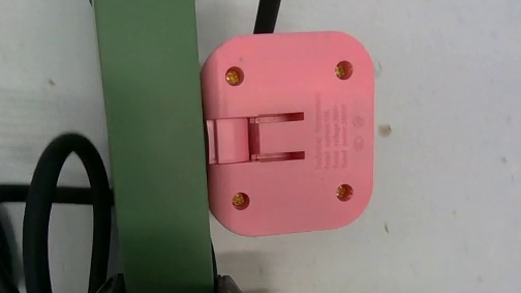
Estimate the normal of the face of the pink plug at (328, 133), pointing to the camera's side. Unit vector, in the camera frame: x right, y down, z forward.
x=0.28, y=0.00, z=-0.96

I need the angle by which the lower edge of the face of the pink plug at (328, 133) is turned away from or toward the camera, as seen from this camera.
1° toward.

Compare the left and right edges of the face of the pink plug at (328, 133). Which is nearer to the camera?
Left.

